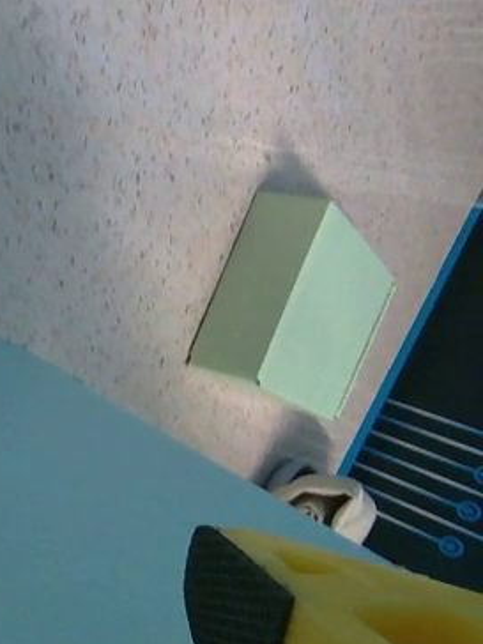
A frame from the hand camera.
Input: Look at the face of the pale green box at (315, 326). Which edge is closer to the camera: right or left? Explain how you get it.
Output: Normal (right, down, forward): x=0.86, y=0.30, z=-0.41
Result: Left
